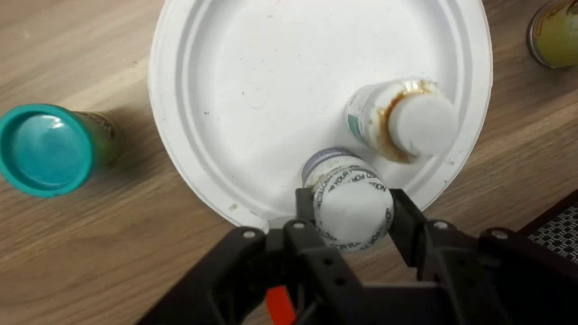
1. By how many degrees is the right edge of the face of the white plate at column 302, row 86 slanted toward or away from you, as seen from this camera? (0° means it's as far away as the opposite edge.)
5 deg away from me.
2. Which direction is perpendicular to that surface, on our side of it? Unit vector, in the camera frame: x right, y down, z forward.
x=0.05, y=0.22, z=-0.97
